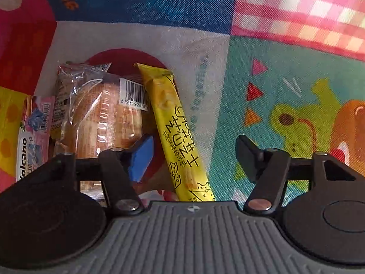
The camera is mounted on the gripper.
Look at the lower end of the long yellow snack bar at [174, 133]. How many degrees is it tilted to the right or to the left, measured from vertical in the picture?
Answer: to the right by 17°
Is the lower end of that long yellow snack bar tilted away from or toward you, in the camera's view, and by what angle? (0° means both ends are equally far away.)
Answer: toward me by 5°
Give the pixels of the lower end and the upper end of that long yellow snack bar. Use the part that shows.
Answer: [197, 206] and [153, 58]
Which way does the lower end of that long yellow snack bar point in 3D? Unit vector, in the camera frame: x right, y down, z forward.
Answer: x=0.29, y=0.96, z=-0.05
